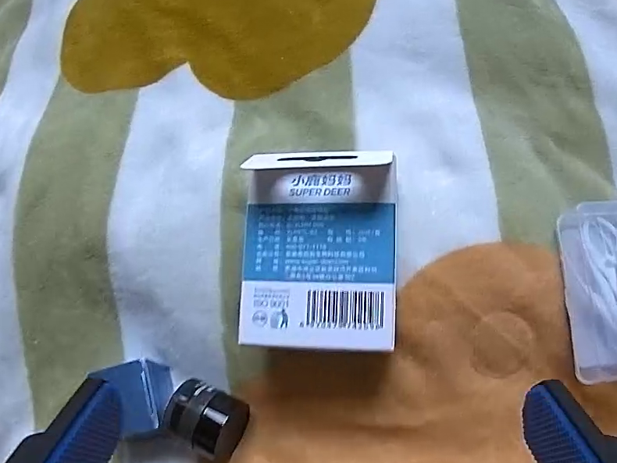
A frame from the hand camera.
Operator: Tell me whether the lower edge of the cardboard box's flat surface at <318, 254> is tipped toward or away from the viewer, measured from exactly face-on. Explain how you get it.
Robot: Normal (right, down, forward): [-0.19, -0.23, -0.96]
Result: Toward.
